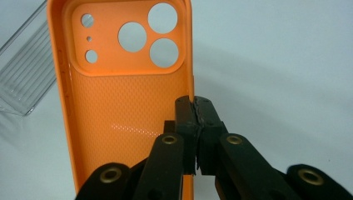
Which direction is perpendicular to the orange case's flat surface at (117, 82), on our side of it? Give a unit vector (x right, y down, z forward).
(-0.02, 0.18, -0.98)
